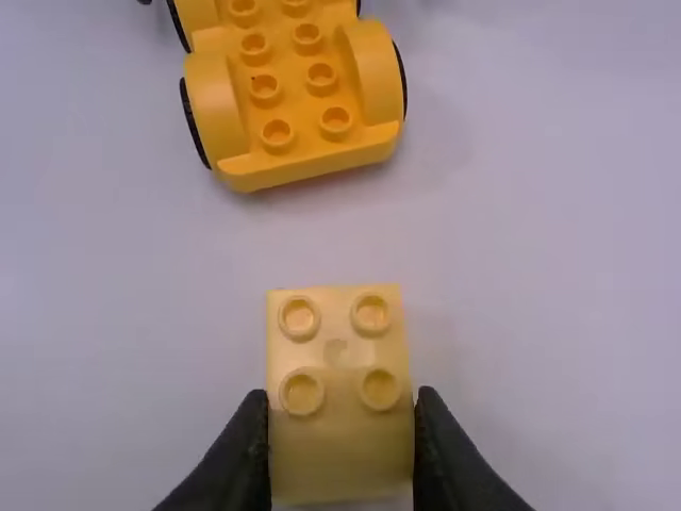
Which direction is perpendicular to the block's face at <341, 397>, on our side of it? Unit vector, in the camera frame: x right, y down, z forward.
x=0.02, y=-0.26, z=-0.96
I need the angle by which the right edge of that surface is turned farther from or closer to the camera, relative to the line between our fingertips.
2 deg farther from the camera
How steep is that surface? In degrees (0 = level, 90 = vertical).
6 deg
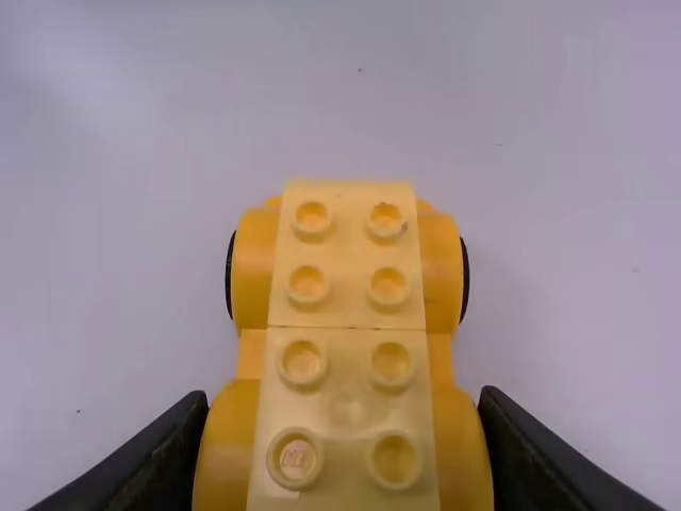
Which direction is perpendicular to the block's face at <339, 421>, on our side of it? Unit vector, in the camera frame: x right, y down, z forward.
x=-0.04, y=-0.52, z=-0.86
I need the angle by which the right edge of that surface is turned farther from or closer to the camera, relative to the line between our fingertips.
1 deg closer to the camera
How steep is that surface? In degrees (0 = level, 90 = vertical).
3 deg
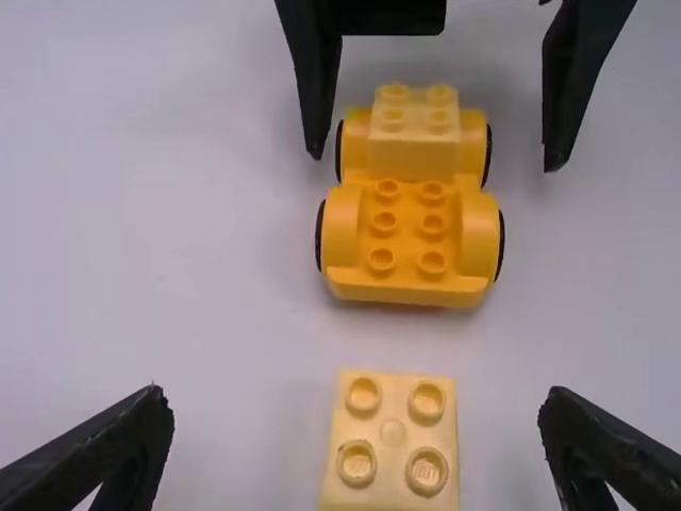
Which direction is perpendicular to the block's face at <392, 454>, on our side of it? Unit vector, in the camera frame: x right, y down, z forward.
x=-0.03, y=-0.60, z=-0.80
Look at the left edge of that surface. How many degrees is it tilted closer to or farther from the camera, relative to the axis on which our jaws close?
0 deg
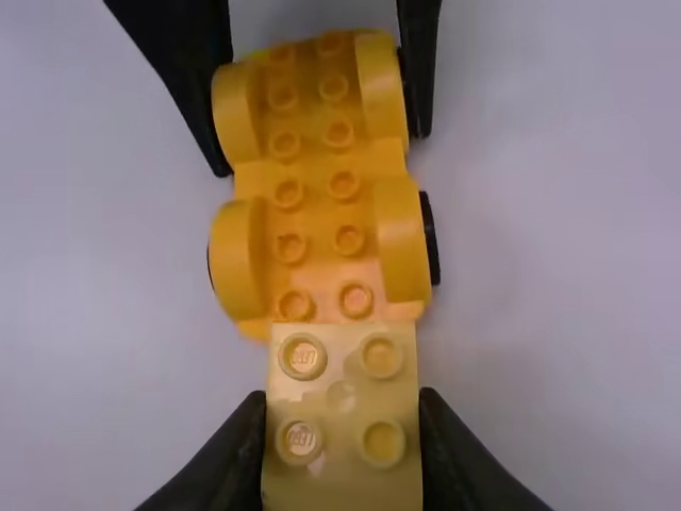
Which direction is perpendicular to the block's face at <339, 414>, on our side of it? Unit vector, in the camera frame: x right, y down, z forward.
x=-0.09, y=-0.35, z=-0.93
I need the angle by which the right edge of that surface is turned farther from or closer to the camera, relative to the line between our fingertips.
4 deg closer to the camera
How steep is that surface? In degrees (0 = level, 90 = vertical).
7 deg
